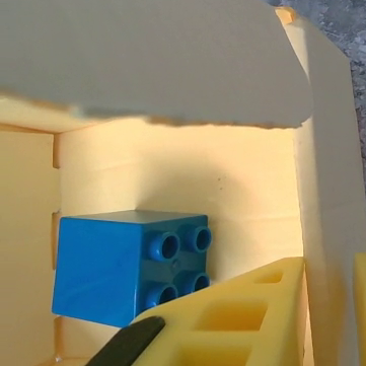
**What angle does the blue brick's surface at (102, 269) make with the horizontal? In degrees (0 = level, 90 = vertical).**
4 degrees

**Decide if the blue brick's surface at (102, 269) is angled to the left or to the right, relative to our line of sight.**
left

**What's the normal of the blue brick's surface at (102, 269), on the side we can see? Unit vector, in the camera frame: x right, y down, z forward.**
(-0.63, -0.03, -0.77)

